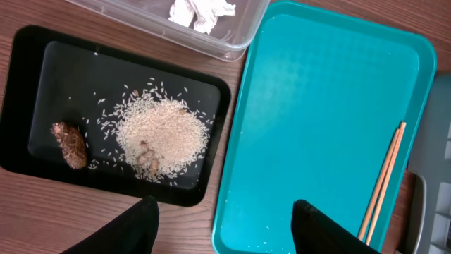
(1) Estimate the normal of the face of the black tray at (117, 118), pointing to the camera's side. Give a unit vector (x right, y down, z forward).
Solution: x=0.11, y=0.14, z=-0.98
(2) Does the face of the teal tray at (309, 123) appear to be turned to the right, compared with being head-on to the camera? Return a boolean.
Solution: True
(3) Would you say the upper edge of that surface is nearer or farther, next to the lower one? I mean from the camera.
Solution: Nearer
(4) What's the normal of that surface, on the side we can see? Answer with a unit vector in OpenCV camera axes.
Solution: x=0.11, y=0.14, z=-0.98
